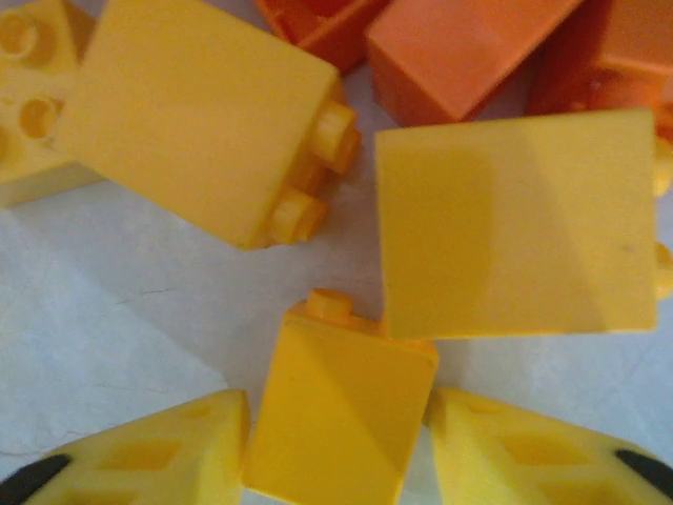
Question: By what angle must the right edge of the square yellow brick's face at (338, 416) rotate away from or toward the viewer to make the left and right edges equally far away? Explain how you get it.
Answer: Normal (right, down, forward): x=-0.12, y=0.04, z=-0.99
Result: Turn it away from the viewer by 8 deg.

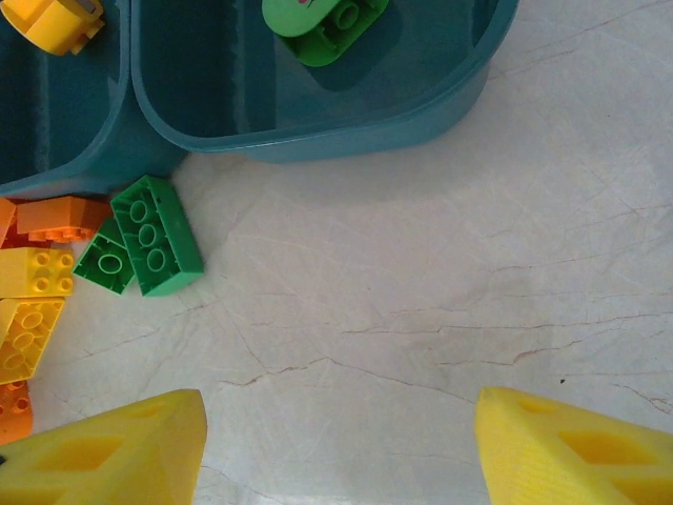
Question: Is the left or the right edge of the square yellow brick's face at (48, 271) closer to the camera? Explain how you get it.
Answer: Normal (right, down, forward): x=0.90, y=0.04, z=-0.43
Result: Left.

